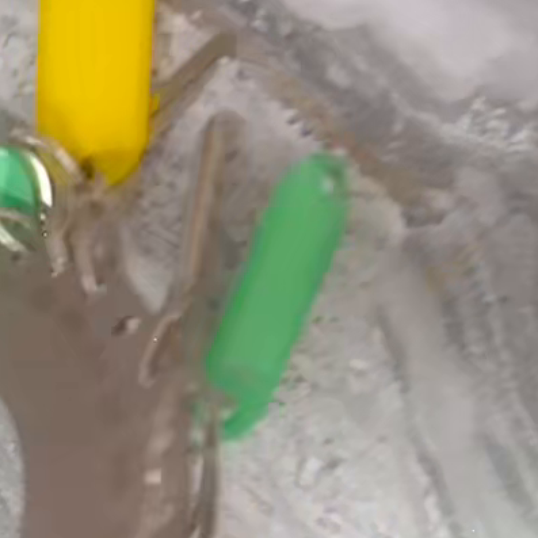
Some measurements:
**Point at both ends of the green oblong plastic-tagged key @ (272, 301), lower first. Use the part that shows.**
(221, 436) and (329, 154)

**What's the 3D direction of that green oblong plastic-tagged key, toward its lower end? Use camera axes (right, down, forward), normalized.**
(-0.35, 0.91, -0.23)

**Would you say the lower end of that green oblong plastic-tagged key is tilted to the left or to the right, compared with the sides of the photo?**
Left

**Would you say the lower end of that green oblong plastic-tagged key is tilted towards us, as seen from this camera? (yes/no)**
Yes

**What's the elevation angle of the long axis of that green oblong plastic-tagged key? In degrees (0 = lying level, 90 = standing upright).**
14°

